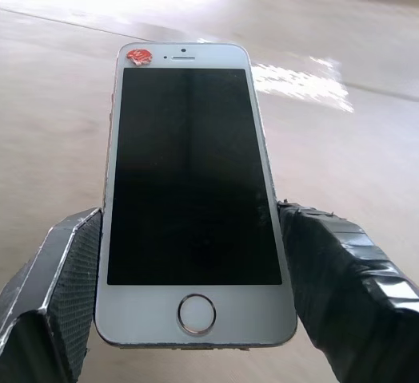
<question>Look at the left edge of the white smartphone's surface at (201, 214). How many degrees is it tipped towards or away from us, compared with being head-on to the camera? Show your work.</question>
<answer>Normal (right, down, forward): x=0.12, y=-0.47, z=-0.88
Result: 6° towards.</answer>
